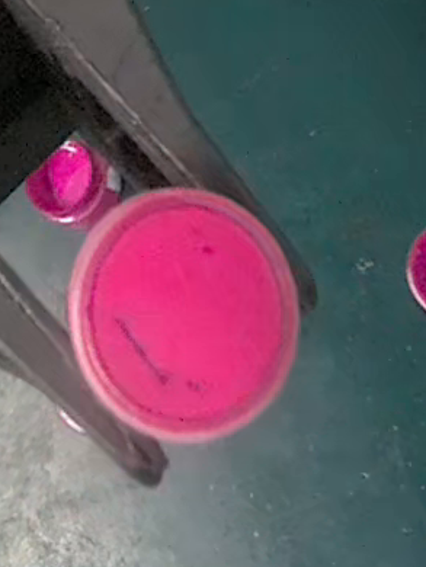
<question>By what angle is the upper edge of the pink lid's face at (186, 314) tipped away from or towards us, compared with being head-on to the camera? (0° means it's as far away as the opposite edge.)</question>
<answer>1° away</answer>
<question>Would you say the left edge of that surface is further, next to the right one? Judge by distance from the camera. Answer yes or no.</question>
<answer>no</answer>
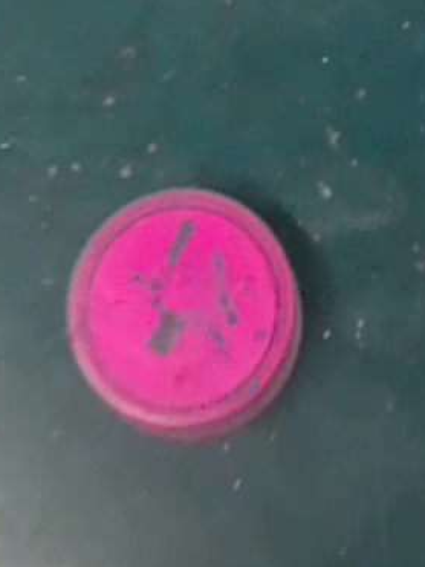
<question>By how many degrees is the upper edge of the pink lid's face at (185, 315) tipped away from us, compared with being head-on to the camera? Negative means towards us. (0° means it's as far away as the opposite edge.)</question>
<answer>13</answer>
